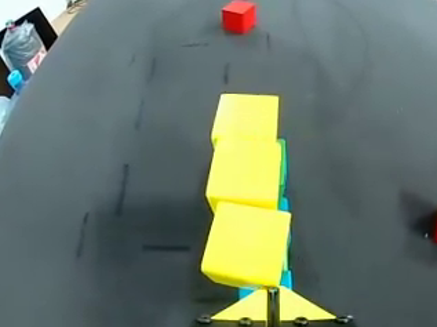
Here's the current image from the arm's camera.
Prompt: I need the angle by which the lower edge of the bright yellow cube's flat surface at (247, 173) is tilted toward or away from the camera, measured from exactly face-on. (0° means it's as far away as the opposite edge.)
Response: 29 degrees toward the camera

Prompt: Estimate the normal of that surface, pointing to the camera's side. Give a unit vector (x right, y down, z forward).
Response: [-0.11, -0.52, -0.85]

